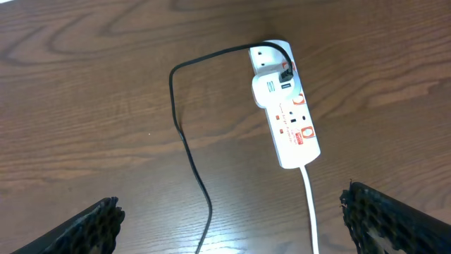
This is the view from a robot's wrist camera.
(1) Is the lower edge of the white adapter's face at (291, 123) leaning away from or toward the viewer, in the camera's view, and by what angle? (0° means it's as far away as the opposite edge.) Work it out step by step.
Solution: Normal (right, down, forward): (-0.06, -0.03, -1.00)
Result: Toward by 3 degrees.
